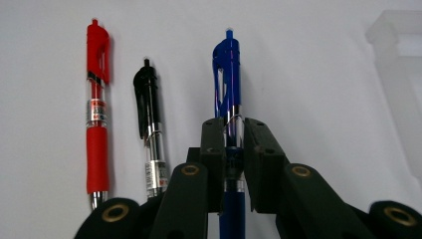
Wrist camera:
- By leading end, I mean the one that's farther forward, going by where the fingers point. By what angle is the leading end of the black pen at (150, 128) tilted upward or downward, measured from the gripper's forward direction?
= 49° up.
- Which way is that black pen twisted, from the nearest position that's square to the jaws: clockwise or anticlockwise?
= Anticlockwise.
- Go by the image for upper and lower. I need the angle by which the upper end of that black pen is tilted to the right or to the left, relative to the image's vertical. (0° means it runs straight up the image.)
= 7° left.
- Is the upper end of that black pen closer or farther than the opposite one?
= Farther.
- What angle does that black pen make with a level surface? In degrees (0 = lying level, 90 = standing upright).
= 0°.
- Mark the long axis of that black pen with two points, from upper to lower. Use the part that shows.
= (143, 59) and (158, 197)
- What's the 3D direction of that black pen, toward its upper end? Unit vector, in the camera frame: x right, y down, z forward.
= x=-0.21, y=-0.90, z=0.39
